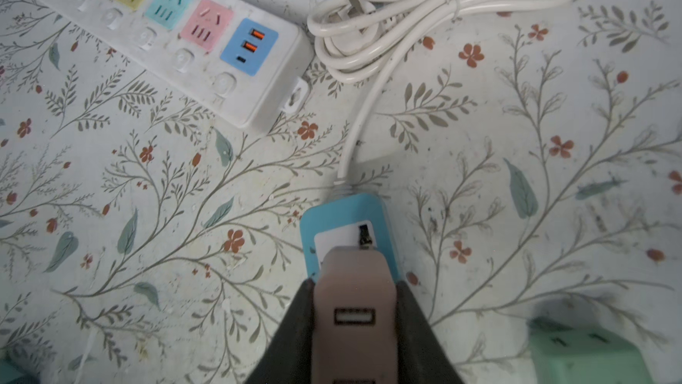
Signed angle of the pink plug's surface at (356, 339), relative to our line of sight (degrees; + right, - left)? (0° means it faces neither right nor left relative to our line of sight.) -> 0
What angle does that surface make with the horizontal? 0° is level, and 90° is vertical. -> 10 degrees
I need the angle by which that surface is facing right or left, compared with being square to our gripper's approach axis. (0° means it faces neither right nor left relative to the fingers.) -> 0 degrees
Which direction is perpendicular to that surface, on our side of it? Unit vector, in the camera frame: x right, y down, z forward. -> [-0.05, -0.04, -1.00]
